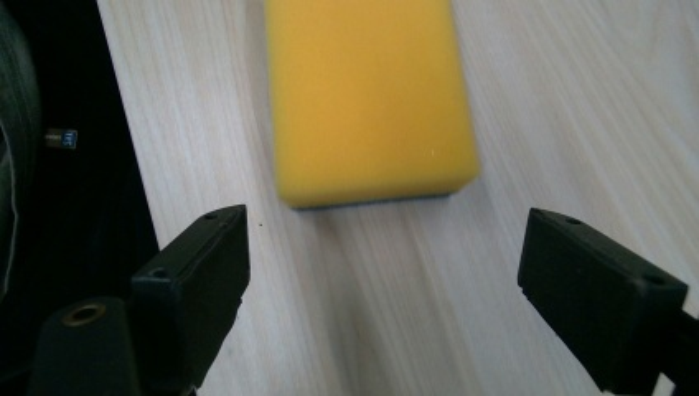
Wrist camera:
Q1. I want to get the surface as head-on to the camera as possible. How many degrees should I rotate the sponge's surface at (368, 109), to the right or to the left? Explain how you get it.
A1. Normal (right, down, forward): (0.01, -0.17, -0.99)
Result: Turn it left by 3 deg

